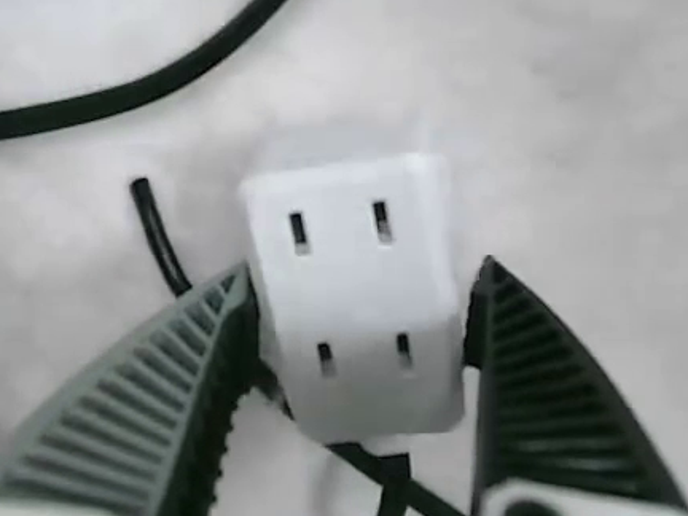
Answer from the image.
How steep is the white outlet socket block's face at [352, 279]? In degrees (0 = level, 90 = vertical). 4 degrees
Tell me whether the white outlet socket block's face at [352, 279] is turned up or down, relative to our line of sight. down
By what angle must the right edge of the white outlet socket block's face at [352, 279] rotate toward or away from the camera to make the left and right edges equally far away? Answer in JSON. {"turn": "away", "degrees": 2}
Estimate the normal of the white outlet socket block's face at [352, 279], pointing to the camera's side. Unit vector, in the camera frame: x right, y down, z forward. [-0.04, 0.41, -0.91]
